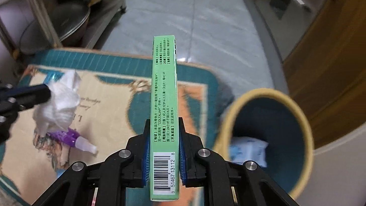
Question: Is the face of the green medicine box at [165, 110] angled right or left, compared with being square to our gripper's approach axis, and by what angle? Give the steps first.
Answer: Normal (right, down, forward): x=0.01, y=-0.31, z=-0.95
Fingers: x=-0.11, y=-0.36, z=0.93
Result: Left by 7°.

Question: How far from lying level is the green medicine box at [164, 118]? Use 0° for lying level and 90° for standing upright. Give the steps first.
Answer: Ends: upper [165, 35]; lower [163, 201]
Axis, lower to upper (right, down, forward): x=-0.03, y=-0.95, z=0.31
Up: x=0.12, y=-0.42, z=-0.90
Result: 7°.

